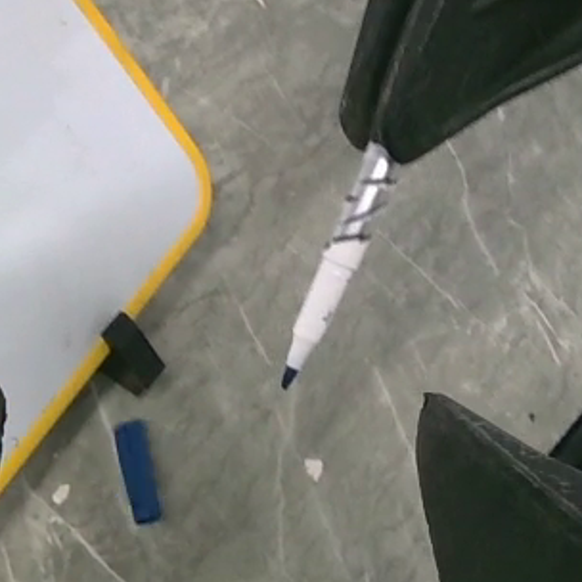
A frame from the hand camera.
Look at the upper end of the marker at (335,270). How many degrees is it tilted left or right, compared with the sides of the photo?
Right by 24°.
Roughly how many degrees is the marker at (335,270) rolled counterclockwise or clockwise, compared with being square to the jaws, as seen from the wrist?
Clockwise by 24°.
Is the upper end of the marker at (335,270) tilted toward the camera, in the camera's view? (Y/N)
Y
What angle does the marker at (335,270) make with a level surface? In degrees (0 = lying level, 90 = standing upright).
44°.
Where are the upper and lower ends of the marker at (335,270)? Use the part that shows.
(388,149) and (283,388)
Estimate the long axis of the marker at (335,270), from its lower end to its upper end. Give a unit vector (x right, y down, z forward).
x=0.38, y=-0.89, z=-0.25
